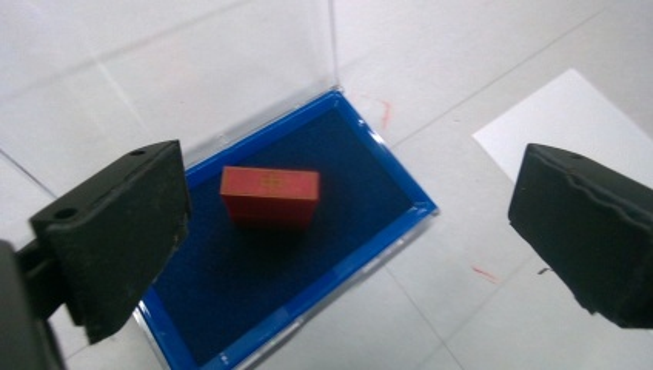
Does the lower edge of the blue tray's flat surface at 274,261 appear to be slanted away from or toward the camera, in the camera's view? Toward the camera.
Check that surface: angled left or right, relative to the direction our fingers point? Right.
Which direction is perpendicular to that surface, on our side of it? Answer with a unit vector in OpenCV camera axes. (0.12, -0.38, -0.92)
